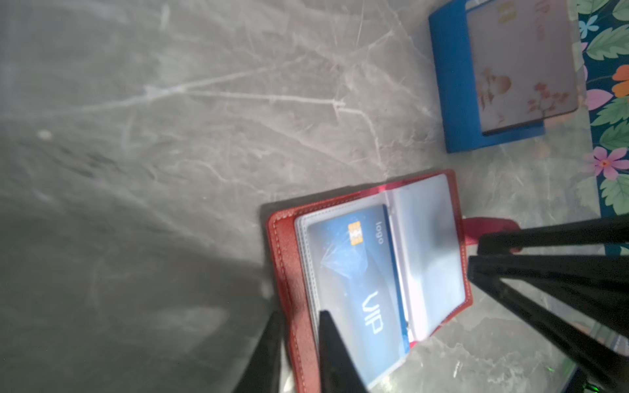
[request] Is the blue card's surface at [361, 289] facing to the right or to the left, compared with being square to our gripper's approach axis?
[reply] Right
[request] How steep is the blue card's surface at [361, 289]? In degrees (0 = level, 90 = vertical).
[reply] 1 deg
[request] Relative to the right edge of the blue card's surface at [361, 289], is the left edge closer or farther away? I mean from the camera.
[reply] Closer
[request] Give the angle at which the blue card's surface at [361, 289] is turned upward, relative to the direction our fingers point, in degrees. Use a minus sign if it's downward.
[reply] 28
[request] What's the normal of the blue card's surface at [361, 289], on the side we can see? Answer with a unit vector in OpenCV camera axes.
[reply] x=0.52, y=-0.04, z=-0.85
